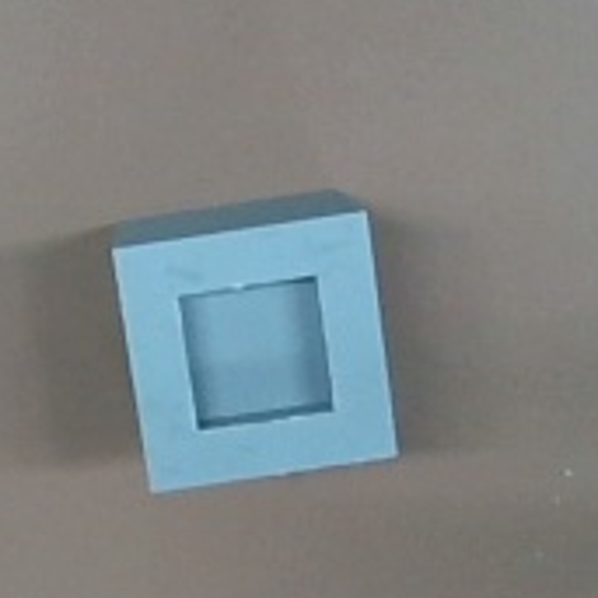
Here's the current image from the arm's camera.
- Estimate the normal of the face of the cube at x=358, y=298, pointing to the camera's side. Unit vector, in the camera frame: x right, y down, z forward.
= [0.12, 0.17, -0.98]
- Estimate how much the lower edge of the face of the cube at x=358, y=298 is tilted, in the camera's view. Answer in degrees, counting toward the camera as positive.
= -10
